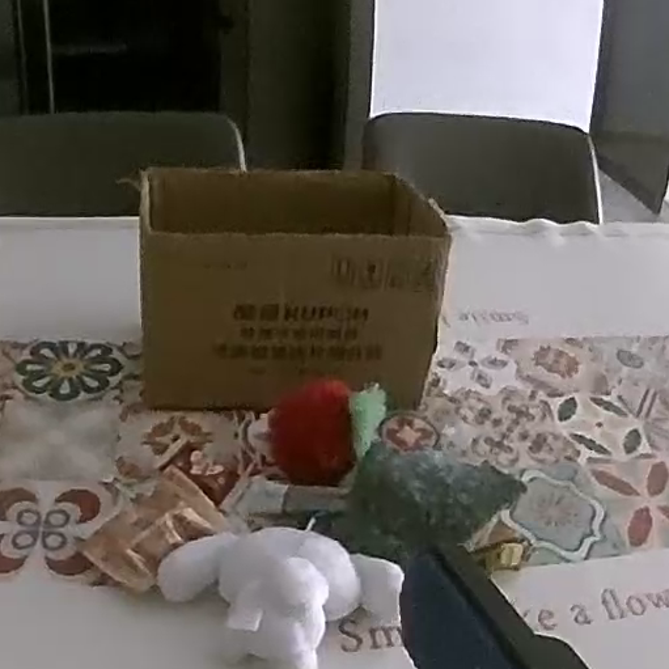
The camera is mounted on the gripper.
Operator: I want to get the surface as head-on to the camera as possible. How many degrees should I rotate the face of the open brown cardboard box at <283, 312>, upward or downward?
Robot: Turn it up by 29°.
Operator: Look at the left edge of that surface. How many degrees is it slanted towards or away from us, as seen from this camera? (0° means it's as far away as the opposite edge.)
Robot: Towards by 6°.
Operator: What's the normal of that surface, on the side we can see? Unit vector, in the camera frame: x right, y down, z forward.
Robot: (0.14, 0.51, -0.85)
